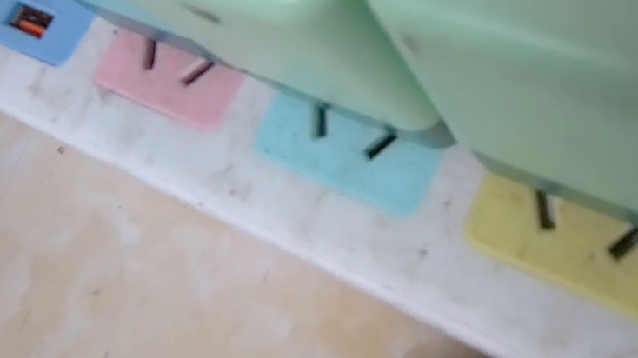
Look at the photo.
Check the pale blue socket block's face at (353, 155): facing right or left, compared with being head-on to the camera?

left

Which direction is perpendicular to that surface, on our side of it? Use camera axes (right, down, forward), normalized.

[-0.51, -0.20, -0.83]

